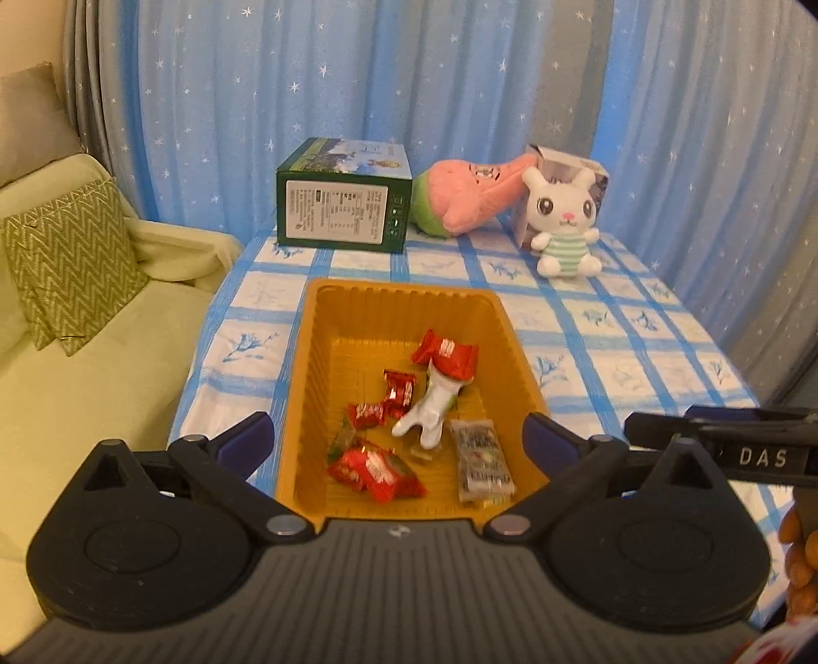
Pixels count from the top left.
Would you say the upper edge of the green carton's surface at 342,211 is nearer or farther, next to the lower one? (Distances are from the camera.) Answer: Nearer
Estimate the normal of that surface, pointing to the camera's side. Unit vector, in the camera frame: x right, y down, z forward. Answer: x=0.06, y=0.61, z=-0.79
